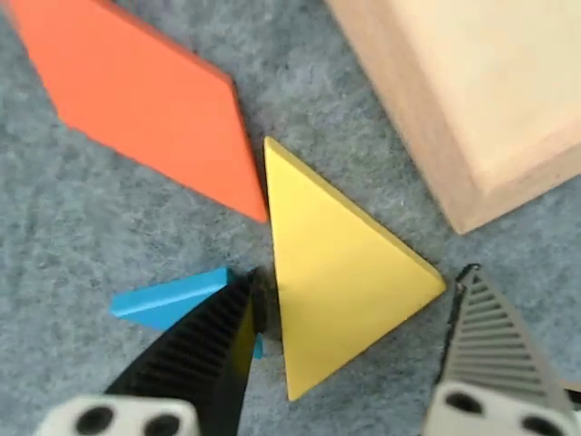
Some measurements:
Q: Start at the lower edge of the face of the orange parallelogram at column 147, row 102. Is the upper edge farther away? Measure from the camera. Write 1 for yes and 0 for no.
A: 0
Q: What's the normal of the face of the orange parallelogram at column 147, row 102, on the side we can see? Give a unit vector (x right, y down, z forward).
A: (0.08, 0.52, -0.85)
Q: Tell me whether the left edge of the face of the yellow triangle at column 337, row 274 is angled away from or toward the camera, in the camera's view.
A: Toward.
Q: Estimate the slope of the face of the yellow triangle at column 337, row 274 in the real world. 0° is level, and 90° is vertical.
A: 1 degree.
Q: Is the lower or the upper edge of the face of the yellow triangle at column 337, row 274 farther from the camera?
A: Lower.
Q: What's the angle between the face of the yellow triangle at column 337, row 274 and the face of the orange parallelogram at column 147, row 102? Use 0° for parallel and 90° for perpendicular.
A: 1 degree.
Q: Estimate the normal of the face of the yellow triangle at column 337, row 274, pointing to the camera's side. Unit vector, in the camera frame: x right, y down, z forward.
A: (0.07, 0.53, -0.84)
